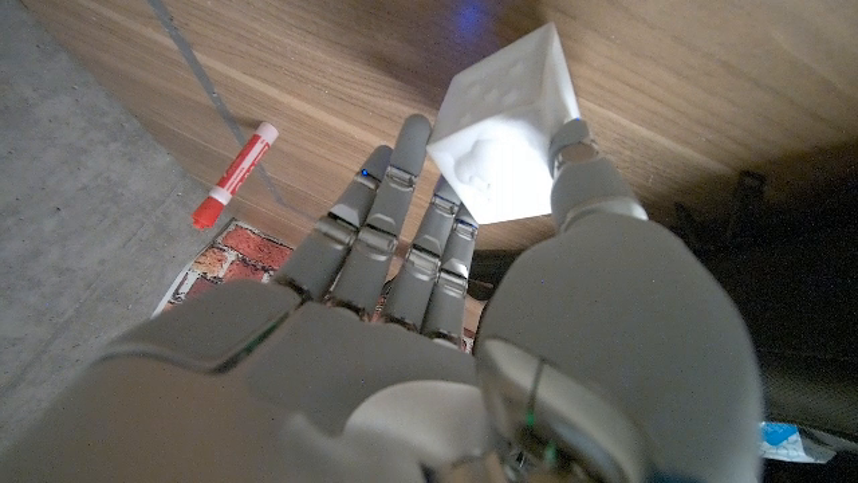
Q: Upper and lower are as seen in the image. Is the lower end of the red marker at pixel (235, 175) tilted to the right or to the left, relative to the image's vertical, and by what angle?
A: 36° to the left.
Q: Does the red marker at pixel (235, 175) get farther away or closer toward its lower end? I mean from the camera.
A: Closer.
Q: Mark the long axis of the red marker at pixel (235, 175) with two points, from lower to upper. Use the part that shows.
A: (196, 228) and (271, 126)
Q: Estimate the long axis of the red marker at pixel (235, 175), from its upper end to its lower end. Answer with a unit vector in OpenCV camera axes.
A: x=-0.35, y=0.84, z=-0.42
